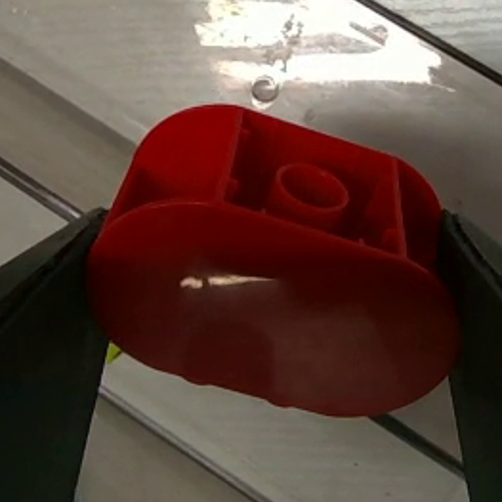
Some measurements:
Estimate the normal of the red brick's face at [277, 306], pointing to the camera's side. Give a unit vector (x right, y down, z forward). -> x=-0.12, y=0.62, z=-0.78
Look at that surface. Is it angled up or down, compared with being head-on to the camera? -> Down
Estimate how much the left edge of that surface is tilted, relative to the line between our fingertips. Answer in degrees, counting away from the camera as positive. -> 3
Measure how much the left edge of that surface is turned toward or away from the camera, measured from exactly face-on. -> Away by 7 degrees
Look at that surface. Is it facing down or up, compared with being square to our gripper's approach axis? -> Up
